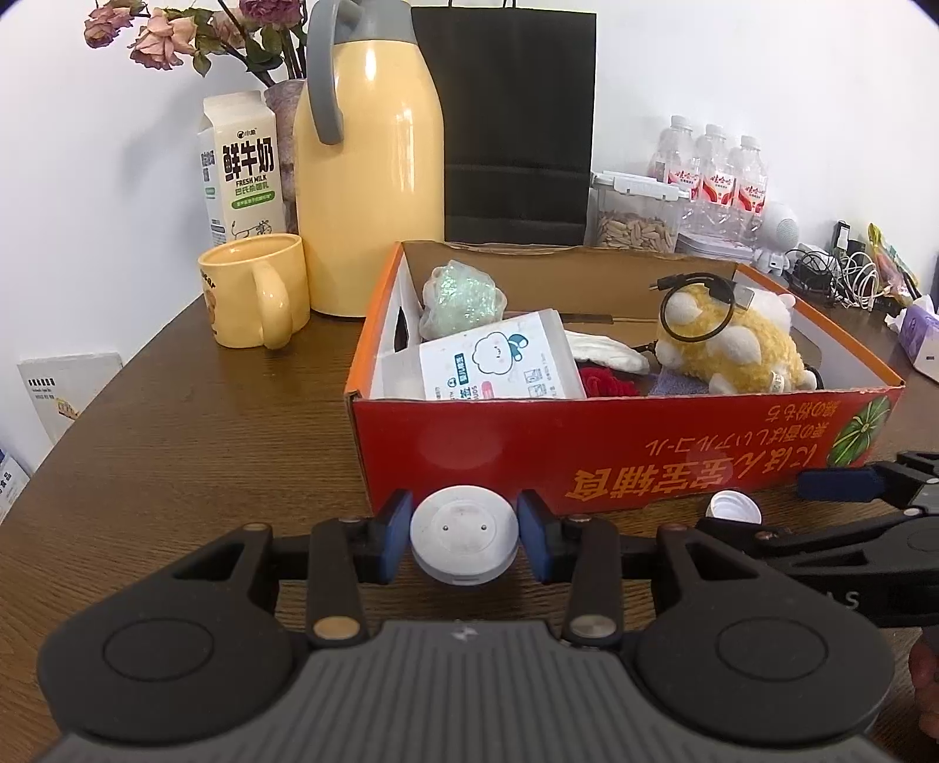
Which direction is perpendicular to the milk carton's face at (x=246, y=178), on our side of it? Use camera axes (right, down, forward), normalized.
x=0.73, y=0.35, z=-0.58
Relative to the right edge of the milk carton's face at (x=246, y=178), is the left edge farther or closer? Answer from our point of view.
Closer
